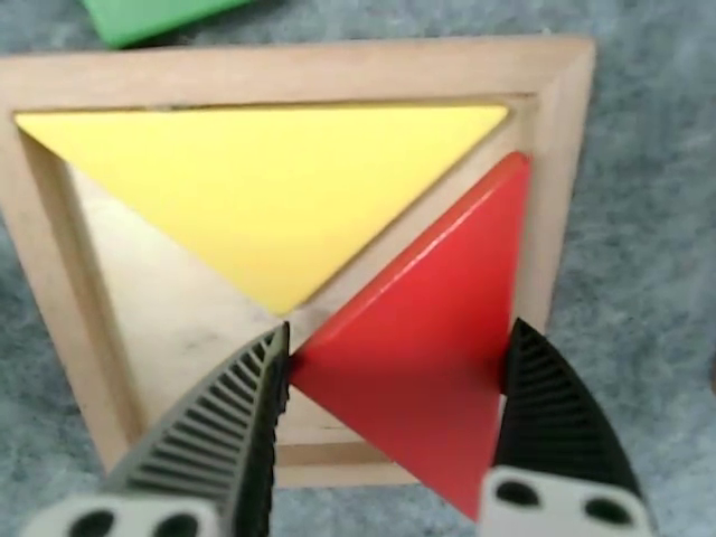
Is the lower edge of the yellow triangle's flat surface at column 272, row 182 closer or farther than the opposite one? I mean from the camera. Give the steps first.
Normal (right, down, forward): (0.05, 0.47, -0.88)
Result: farther
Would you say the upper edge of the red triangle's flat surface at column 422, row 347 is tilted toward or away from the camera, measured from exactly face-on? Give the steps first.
Normal (right, down, forward): (0.05, 0.40, -0.91)
Result: toward the camera
